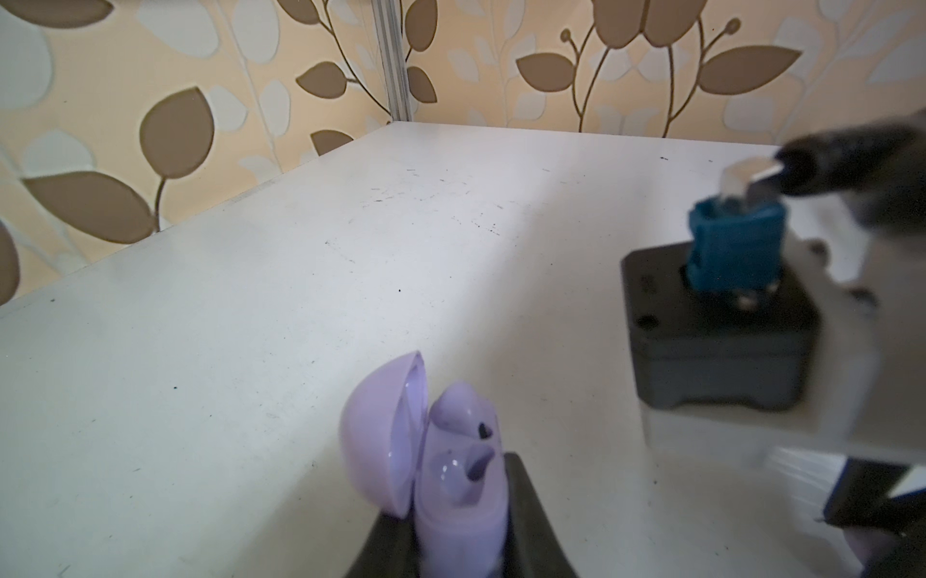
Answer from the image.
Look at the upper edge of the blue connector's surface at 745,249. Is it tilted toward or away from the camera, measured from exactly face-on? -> toward the camera
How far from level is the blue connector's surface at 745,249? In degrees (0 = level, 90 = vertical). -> 89 degrees
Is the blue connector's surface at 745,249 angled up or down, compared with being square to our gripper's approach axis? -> down
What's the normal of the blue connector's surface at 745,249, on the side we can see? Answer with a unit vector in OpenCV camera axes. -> (-0.23, 0.62, -0.75)
